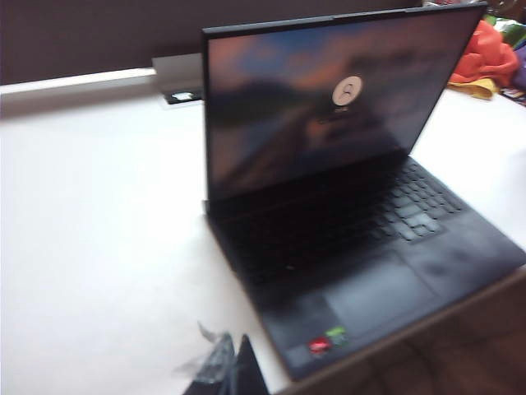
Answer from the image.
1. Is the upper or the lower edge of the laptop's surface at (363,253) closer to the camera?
The lower edge
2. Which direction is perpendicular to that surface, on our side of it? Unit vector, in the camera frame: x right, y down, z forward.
x=0.06, y=-0.73, z=-0.68
